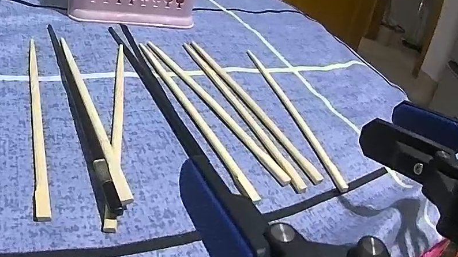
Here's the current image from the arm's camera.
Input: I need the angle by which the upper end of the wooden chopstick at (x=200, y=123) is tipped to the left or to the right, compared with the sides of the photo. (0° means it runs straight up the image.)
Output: 36° to the left
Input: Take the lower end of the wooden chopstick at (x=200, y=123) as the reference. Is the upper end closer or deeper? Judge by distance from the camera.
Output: Deeper
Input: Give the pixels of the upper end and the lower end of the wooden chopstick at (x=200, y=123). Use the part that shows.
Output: (x=141, y=45) and (x=256, y=202)
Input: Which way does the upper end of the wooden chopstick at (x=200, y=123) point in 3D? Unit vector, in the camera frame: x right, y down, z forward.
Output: [-0.52, -0.63, 0.57]
